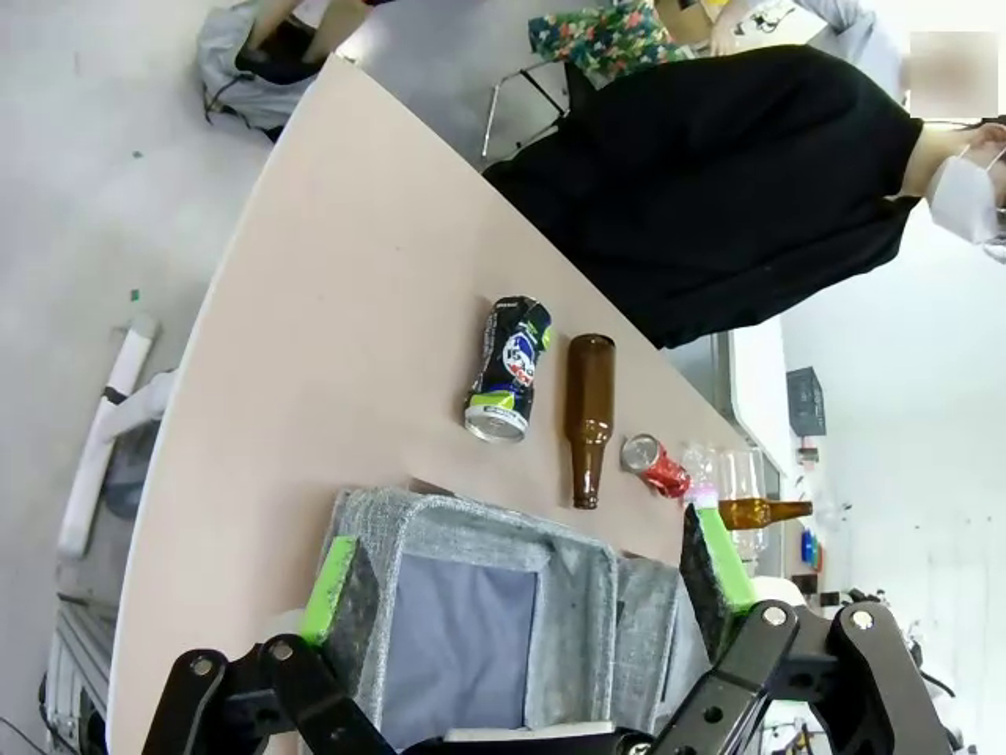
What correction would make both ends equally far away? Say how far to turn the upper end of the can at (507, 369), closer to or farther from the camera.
turn it 31 degrees closer to the camera
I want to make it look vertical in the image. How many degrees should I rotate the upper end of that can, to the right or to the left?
turn it 12 degrees left
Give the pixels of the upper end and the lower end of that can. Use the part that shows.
(523, 296) and (491, 442)
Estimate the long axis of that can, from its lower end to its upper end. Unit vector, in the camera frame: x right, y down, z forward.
[0.19, -0.85, 0.49]
